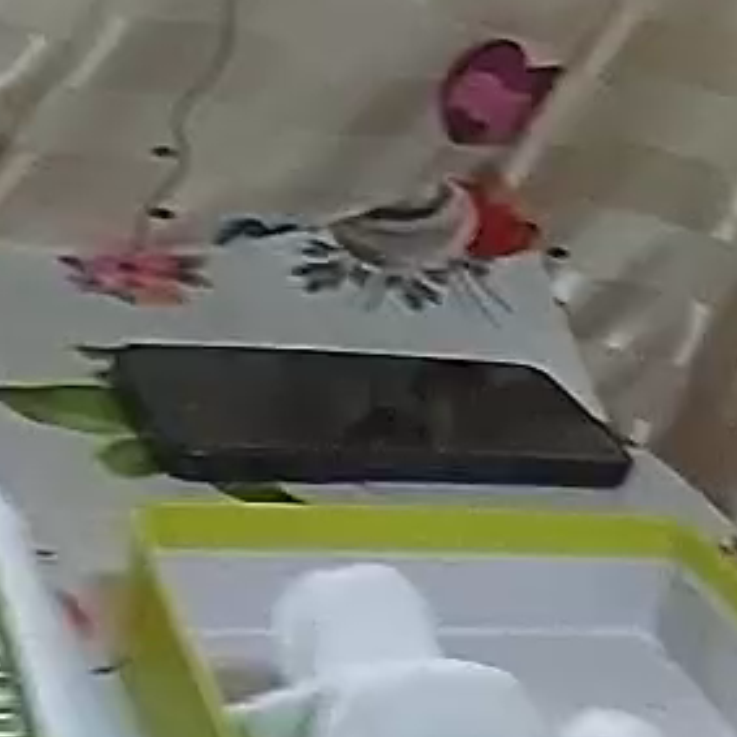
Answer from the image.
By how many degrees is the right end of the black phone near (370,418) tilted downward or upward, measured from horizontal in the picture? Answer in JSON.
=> {"direction": "down", "degrees": 3}
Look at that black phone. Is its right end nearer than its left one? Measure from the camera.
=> no
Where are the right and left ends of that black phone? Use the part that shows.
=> (634,439) and (107,407)
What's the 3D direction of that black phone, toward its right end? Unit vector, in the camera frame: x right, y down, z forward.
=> [0.92, 0.08, 0.38]
